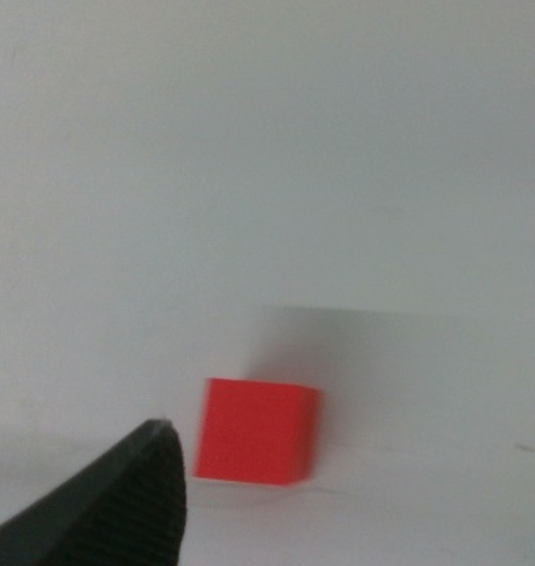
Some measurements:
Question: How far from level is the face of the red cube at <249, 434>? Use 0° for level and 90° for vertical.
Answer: 9 degrees

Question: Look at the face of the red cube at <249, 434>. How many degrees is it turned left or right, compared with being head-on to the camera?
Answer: 8 degrees left

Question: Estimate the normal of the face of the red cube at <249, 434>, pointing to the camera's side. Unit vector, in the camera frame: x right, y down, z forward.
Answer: x=-0.12, y=-0.16, z=-0.98

